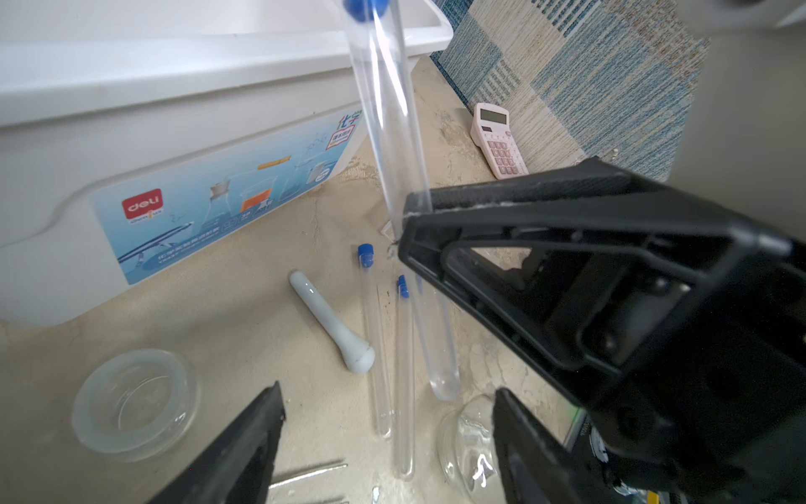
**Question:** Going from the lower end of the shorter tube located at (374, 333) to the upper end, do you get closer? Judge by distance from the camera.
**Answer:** no

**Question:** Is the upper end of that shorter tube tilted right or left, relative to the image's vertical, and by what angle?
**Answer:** 7° left

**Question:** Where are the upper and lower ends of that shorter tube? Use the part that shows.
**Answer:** (363, 244) and (388, 438)

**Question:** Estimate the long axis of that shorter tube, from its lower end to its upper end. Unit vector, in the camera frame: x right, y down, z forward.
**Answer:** x=-0.19, y=-0.88, z=0.43

